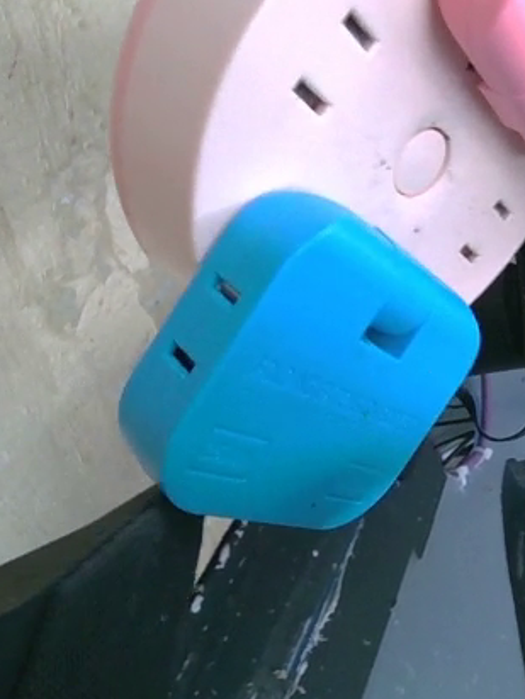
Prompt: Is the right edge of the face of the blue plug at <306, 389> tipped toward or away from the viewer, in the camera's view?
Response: away from the viewer

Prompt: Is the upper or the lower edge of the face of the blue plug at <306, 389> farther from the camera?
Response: the lower edge

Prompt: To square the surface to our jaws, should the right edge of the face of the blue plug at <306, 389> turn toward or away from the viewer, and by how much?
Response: turn it 40° toward the viewer

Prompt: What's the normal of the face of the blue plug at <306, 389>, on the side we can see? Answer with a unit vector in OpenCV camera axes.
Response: (0.52, 0.46, -0.72)

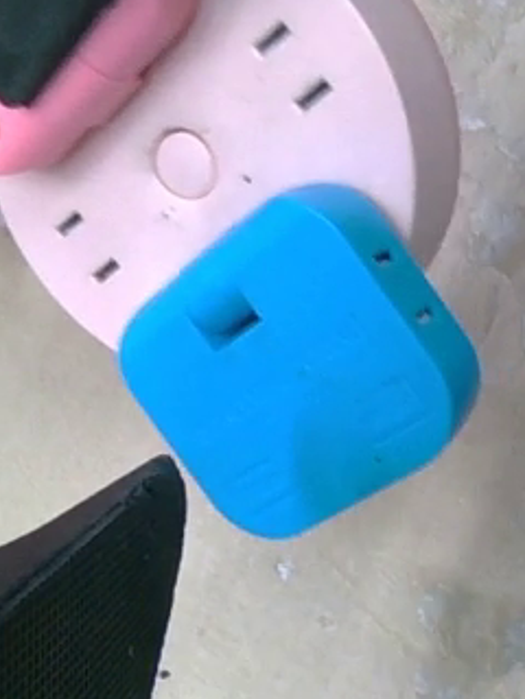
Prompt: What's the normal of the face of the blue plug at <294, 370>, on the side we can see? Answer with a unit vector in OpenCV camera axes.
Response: (-0.53, 0.36, -0.77)

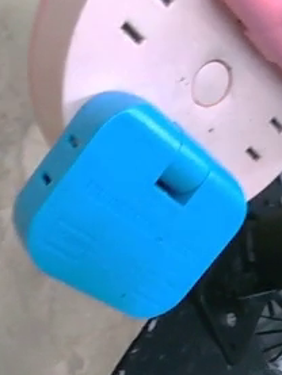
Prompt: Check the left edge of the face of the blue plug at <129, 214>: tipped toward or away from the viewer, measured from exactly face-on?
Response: toward the viewer

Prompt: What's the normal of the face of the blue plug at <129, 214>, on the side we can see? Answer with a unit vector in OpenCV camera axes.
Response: (0.43, 0.32, -0.84)

